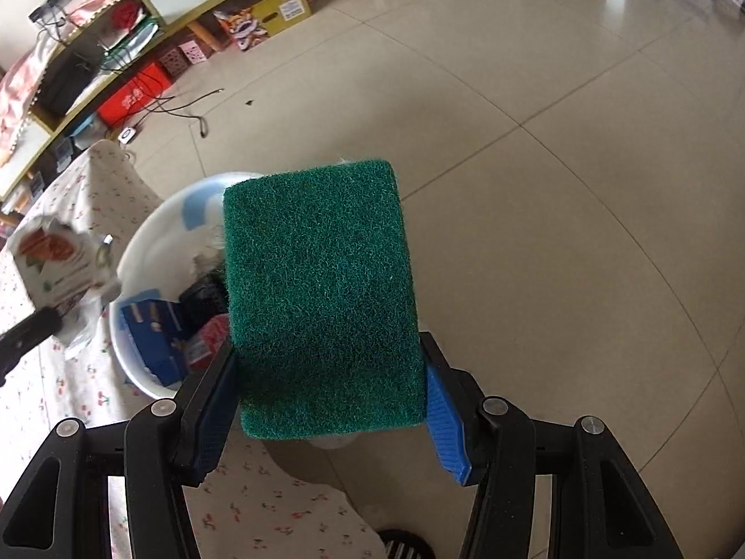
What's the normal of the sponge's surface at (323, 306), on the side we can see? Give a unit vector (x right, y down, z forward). x=0.02, y=-0.16, z=-0.99
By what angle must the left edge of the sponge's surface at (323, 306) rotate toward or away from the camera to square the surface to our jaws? turn it 6° toward the camera
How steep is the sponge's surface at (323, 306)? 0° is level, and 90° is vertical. 16°
